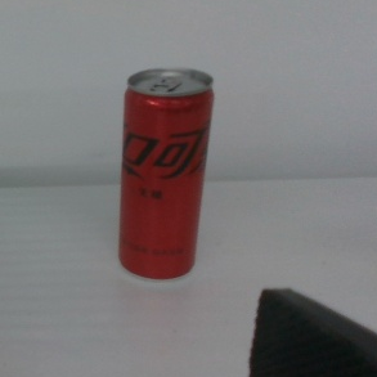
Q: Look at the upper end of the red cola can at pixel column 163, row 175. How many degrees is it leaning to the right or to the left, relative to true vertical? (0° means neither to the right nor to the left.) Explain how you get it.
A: Ends: upper column 170, row 68; lower column 156, row 279
Axis, lower to upper (right, down, forward): x=0.07, y=-0.87, z=-0.48
Up: x=0.07, y=-0.88, z=-0.47
Result: 0°
